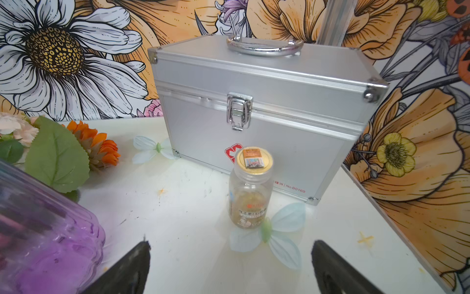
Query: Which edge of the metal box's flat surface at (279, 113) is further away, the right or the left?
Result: the left edge
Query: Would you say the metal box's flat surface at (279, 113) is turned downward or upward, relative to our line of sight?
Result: downward
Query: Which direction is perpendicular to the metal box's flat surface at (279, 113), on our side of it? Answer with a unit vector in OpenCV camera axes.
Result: [-0.37, 0.56, -0.75]
